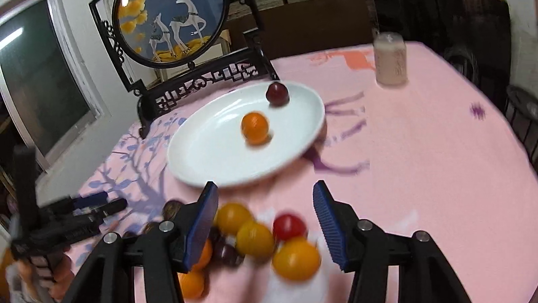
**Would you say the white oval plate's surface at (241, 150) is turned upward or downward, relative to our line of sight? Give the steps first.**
Normal (right, down, forward): (-0.28, -0.72, -0.64)
Result: upward

